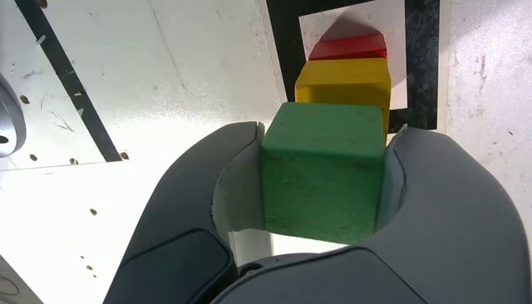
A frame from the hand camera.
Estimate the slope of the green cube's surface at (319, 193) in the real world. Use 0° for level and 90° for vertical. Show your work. Normal (right, down, forward): x=-0.25, y=0.47, z=-0.85
Up: x=-0.24, y=0.51, z=-0.82
Result: 3 degrees
